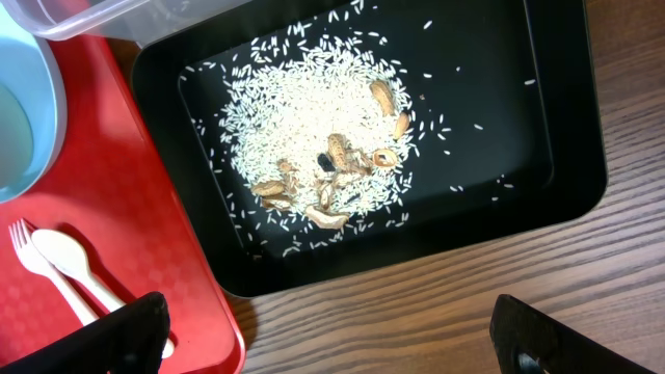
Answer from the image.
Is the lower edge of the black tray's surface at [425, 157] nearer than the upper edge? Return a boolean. false
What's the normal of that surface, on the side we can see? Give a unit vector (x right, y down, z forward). [-0.09, 0.25, -0.96]
